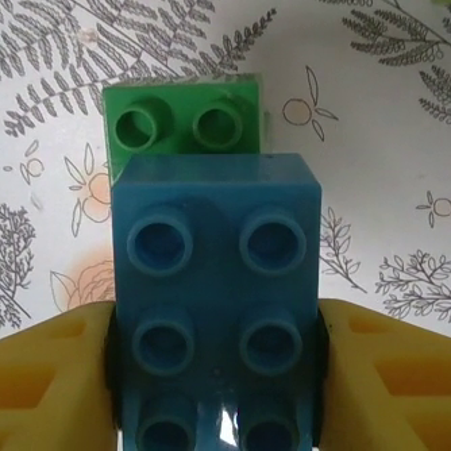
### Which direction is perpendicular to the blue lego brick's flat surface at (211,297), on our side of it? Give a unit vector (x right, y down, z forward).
[0.00, 0.31, -0.95]

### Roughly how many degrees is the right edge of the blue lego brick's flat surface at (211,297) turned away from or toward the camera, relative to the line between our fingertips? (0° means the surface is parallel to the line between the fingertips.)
2° toward

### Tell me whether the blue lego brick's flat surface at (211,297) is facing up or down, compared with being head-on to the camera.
Down

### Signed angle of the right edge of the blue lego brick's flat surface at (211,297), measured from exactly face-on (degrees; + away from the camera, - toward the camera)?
-2

